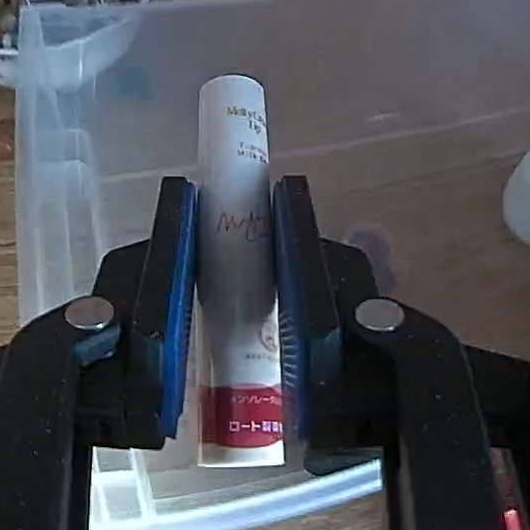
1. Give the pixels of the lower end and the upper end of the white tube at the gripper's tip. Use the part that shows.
(243, 466) and (230, 75)
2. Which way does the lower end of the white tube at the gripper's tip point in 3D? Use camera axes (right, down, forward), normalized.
(0.05, 0.96, -0.26)
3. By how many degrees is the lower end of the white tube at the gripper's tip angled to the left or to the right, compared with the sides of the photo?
2° to the right
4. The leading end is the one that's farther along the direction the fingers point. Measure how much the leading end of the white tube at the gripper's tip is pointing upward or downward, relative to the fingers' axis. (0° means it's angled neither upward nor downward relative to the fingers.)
39° upward
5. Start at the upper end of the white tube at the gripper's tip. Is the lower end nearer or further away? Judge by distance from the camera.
nearer
